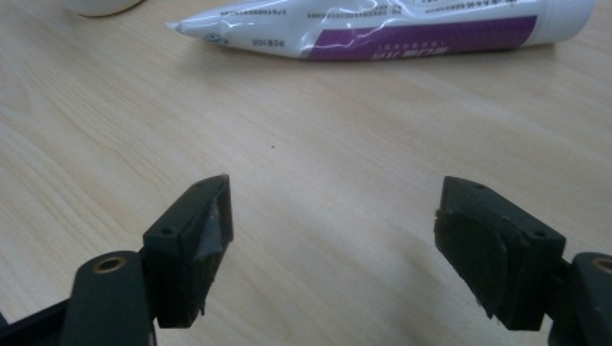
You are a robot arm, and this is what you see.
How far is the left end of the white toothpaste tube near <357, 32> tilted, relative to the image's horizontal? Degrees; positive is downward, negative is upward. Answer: -1
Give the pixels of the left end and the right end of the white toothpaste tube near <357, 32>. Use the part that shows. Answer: <169, 30> and <581, 36>
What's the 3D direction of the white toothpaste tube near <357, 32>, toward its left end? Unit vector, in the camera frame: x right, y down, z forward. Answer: [-0.99, -0.07, 0.12]
